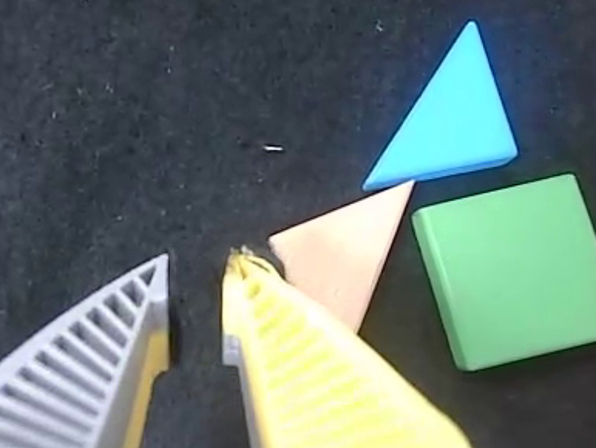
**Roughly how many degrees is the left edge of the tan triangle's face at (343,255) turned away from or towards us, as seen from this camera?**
5 degrees towards.

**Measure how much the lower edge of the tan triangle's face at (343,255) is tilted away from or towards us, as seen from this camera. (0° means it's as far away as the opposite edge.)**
7 degrees towards.

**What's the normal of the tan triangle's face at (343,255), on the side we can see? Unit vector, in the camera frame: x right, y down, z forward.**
x=0.03, y=-0.16, z=-0.99

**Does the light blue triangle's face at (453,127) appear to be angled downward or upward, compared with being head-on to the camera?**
Up.

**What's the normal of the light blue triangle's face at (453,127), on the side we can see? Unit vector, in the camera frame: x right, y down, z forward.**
x=0.05, y=-0.17, z=-0.98

